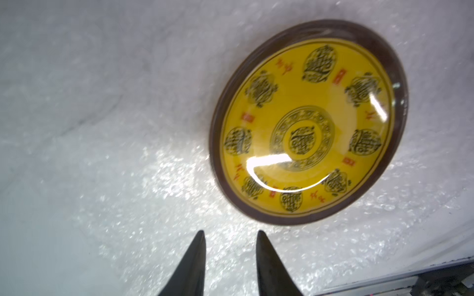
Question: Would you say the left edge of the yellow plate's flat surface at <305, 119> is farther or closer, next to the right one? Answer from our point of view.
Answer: closer

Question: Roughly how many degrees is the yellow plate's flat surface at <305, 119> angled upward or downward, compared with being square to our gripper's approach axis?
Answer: up by 4°

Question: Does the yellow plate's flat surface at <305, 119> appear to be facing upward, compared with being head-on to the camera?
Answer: nope

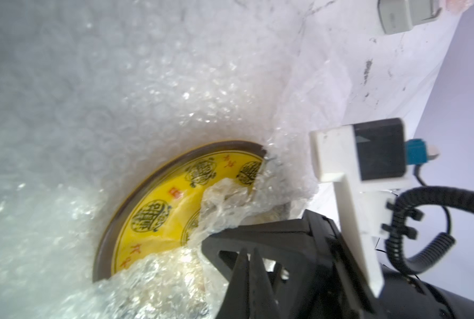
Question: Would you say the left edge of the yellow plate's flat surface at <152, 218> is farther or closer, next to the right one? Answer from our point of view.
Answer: closer

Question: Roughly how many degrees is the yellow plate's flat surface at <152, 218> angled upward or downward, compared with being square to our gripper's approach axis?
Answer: 0°

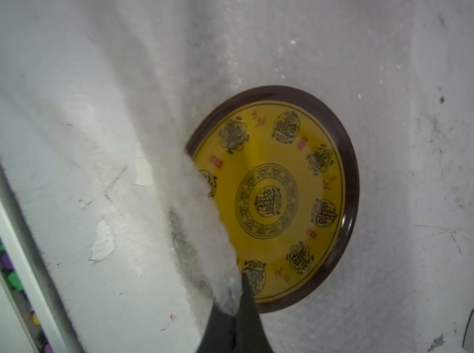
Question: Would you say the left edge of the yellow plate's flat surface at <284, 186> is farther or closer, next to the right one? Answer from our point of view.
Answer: closer

